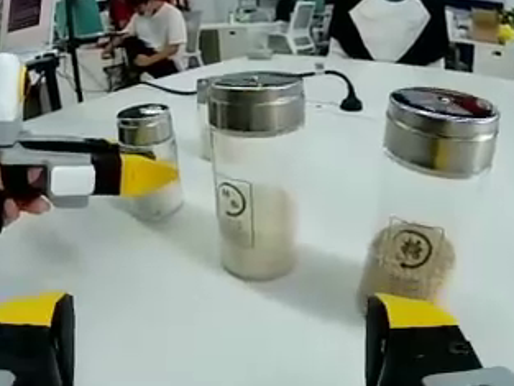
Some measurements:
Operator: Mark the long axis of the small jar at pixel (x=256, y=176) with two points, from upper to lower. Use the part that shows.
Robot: (x=250, y=72) and (x=259, y=280)
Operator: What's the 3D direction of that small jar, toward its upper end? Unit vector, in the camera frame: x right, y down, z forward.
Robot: x=-0.03, y=-0.88, z=-0.47
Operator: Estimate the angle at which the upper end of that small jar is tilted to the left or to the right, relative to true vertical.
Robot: 0°
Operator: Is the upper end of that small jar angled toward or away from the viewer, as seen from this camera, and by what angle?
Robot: 28° toward
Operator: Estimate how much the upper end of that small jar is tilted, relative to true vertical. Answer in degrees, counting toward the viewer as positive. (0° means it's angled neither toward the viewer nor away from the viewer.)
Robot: -1
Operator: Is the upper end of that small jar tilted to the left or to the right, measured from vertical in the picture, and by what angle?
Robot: 2° left
